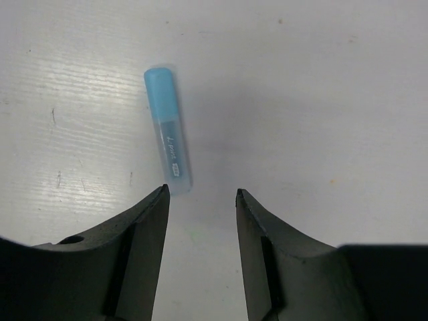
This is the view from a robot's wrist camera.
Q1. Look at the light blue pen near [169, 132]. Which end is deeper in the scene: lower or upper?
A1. the lower end

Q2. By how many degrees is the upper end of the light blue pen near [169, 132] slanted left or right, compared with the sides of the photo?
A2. left by 11 deg

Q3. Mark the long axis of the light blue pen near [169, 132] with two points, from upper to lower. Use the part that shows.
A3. [157, 67] and [180, 193]

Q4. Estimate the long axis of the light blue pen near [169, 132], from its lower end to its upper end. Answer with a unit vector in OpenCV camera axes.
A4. (-0.13, -0.94, -0.31)

